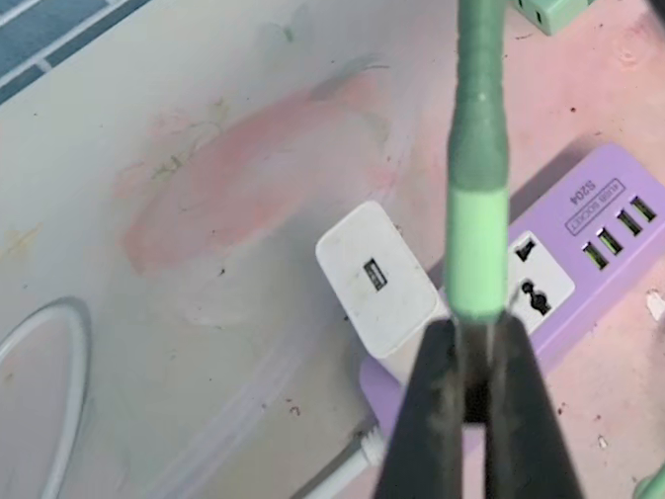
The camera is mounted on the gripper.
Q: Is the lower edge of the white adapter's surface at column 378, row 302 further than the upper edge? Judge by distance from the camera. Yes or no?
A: No.
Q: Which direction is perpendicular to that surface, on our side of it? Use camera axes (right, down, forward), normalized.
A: [-0.34, -0.33, -0.88]
